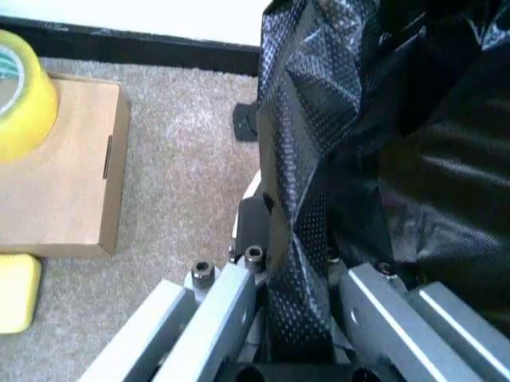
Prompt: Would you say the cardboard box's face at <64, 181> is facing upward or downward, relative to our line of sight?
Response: up

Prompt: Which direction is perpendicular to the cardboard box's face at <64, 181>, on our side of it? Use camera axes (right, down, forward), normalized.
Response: (0.23, -0.36, -0.90)

